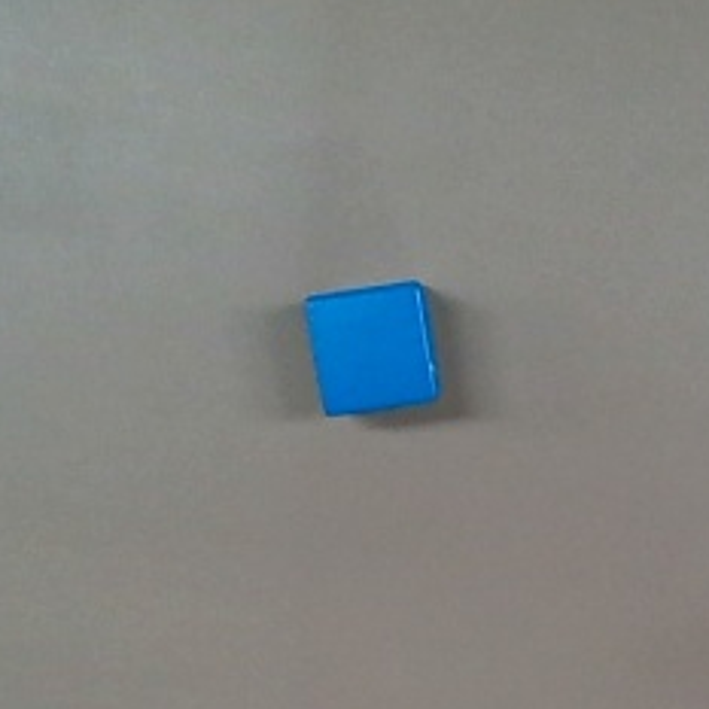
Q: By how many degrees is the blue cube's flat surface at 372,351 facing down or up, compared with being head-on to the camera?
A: 0°.
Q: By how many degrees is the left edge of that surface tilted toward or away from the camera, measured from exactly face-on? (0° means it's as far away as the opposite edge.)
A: 7° away from the camera.
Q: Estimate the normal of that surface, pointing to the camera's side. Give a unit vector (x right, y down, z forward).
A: [-0.14, 0.00, -0.99]
